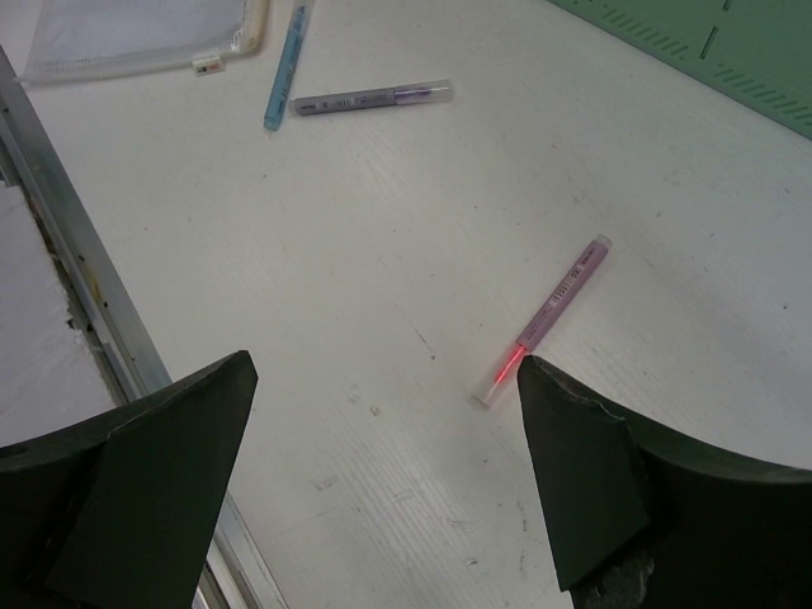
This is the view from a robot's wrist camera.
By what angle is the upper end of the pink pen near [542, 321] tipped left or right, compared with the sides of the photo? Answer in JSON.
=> {"direction": "right", "degrees": 37}
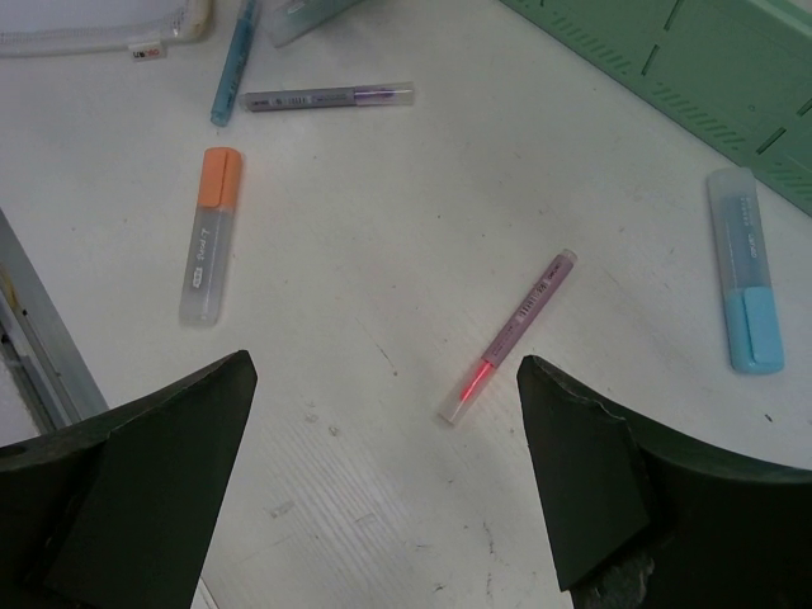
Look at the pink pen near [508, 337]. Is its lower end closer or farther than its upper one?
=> Closer.
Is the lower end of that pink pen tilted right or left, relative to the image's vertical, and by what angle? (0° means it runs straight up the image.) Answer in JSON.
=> {"direction": "left", "degrees": 37}
